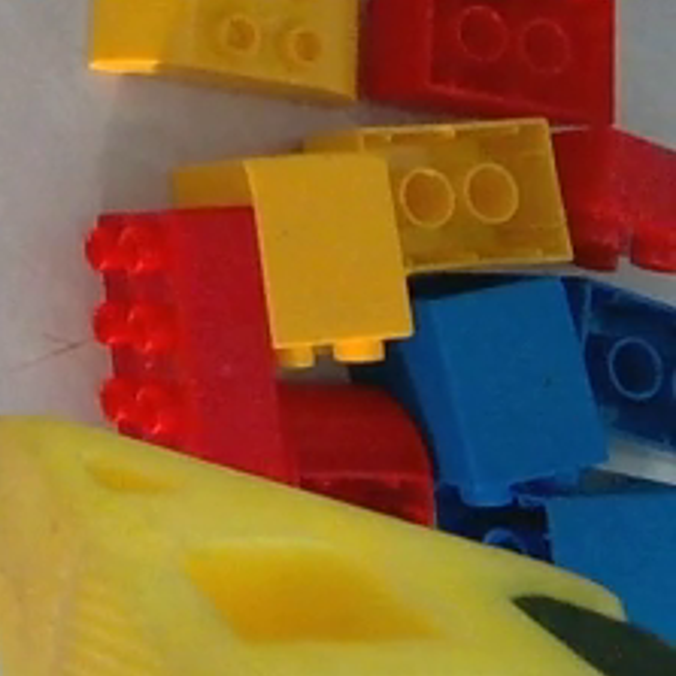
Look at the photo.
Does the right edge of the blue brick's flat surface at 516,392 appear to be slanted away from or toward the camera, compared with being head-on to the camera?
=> away from the camera
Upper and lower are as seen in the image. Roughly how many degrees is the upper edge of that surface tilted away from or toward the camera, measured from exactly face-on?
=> 3 degrees toward the camera
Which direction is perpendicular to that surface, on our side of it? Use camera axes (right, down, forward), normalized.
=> [0.59, 0.02, -0.81]
